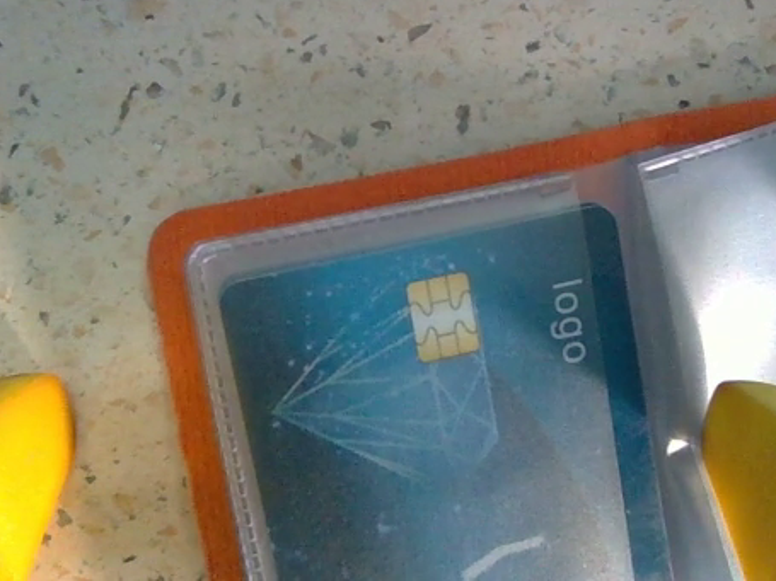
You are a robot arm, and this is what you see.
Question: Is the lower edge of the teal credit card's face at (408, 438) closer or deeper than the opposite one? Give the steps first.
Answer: Normal (right, down, forward): x=0.08, y=0.21, z=-0.97
Result: deeper

